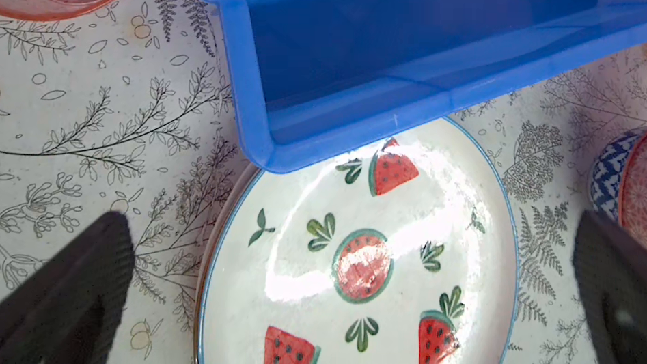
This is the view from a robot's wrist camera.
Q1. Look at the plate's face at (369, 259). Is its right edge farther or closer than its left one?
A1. Farther.

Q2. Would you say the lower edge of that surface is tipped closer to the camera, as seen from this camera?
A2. No.

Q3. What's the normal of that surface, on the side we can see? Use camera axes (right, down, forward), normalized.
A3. x=0.32, y=0.26, z=-0.91

